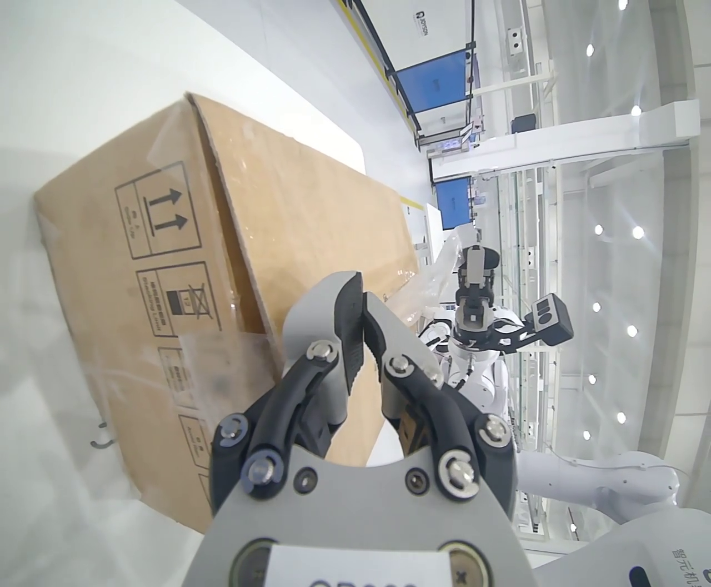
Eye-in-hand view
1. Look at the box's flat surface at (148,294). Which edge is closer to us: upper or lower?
Upper
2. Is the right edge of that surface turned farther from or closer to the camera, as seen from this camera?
Closer
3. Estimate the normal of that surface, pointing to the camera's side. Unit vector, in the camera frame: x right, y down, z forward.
(-0.37, 0.22, -0.90)
